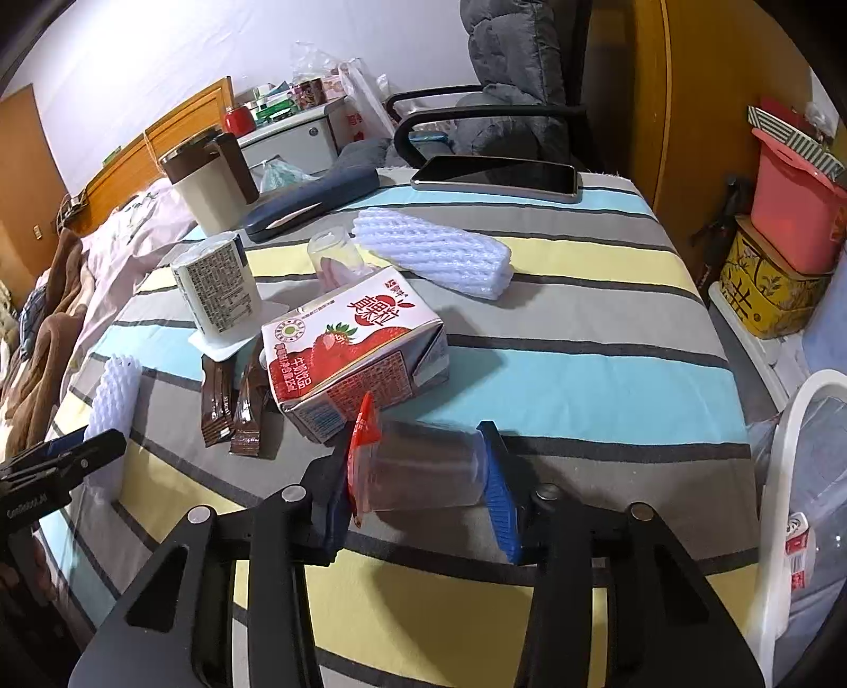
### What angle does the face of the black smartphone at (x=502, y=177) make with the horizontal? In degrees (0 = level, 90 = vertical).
3 deg.

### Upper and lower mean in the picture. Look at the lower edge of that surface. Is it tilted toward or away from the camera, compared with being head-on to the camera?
Toward the camera.

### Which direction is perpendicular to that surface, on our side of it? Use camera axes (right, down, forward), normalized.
[-0.17, -0.60, -0.78]

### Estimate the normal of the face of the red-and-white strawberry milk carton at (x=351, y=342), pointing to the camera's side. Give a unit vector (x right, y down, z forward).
[-0.21, -0.63, -0.75]

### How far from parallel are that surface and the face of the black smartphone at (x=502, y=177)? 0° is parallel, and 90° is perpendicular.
4 deg.

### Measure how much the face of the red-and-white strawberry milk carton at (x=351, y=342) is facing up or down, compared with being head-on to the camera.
Up by 43 deg.

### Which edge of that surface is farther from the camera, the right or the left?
The left edge.

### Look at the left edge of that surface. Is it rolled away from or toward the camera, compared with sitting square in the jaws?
Away from the camera.

